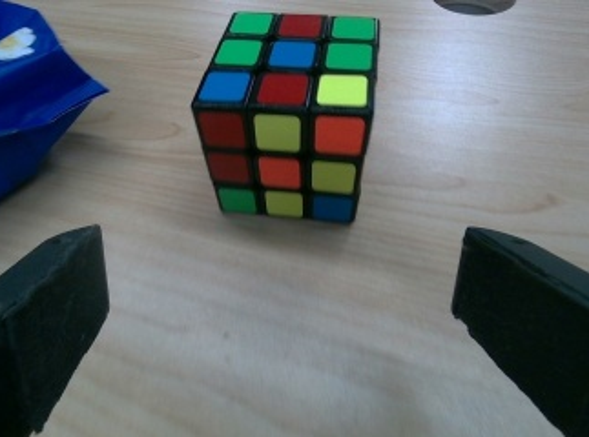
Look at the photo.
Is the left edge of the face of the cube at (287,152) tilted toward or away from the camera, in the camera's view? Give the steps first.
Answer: Normal (right, down, forward): [-0.11, 0.80, -0.58]
Result: Away.
